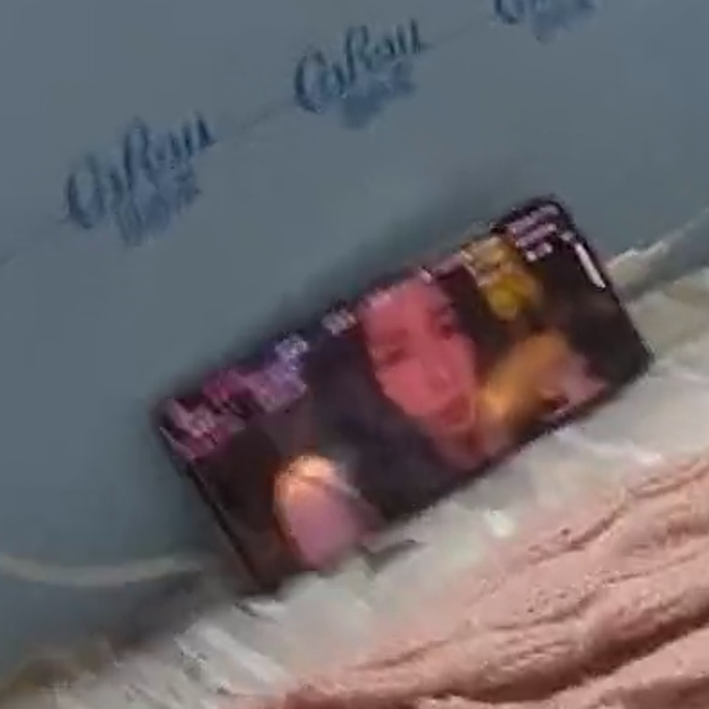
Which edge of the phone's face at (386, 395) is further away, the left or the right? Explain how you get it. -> Normal (right, down, forward): (0.20, -0.25, -0.95)
Result: The right edge.
